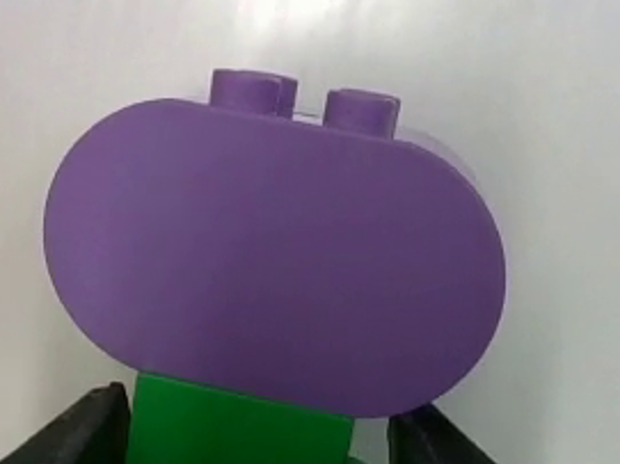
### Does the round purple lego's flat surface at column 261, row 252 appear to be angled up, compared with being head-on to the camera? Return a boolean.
false

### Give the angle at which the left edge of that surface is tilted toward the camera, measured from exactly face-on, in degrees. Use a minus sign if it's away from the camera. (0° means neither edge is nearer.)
-8

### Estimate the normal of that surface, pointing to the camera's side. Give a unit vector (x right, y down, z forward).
x=-0.09, y=0.18, z=-0.98

